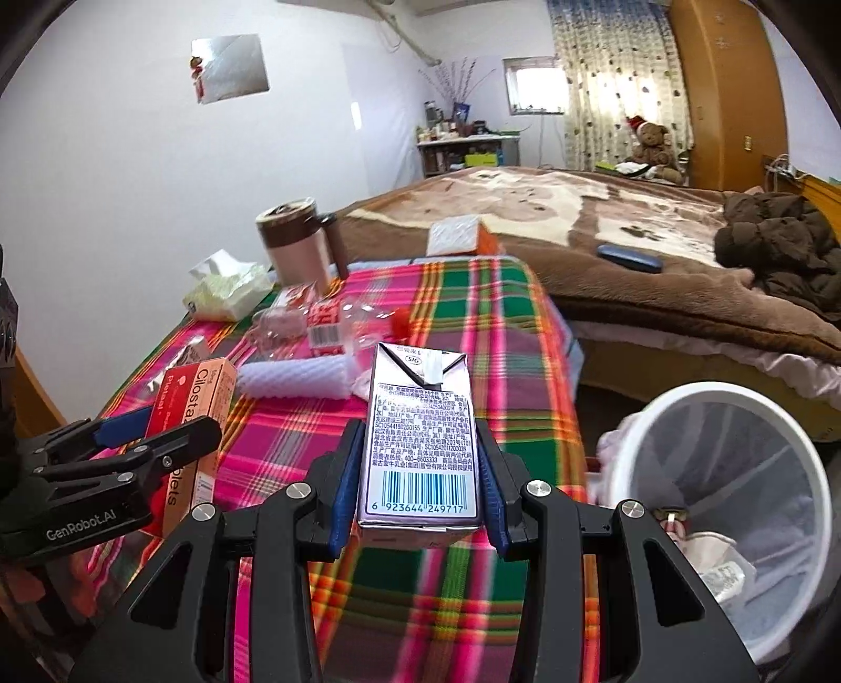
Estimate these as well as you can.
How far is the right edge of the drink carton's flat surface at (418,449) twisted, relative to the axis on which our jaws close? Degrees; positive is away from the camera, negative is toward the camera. 6
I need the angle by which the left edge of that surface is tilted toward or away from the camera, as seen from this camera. Toward by 8 degrees
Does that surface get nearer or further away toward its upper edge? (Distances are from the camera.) Further away
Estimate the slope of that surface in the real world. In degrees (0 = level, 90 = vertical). 20 degrees
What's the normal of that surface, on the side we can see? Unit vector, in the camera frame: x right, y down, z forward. x=0.13, y=-0.67, z=-0.73
